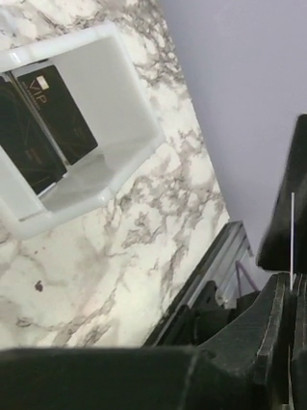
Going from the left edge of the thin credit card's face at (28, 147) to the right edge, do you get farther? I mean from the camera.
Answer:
Yes
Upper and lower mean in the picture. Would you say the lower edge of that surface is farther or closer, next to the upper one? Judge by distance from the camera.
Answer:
Closer
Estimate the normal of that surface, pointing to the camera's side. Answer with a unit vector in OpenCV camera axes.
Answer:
(0.85, -0.18, -0.50)
